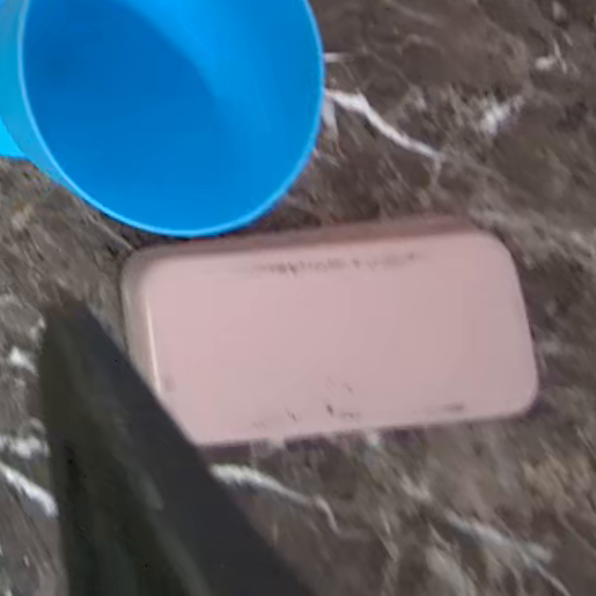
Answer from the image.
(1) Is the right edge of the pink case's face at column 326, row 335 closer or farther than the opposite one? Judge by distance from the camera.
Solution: farther
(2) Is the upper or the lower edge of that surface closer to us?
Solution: upper
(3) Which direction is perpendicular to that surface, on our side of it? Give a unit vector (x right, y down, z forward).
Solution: x=0.51, y=0.18, z=-0.84
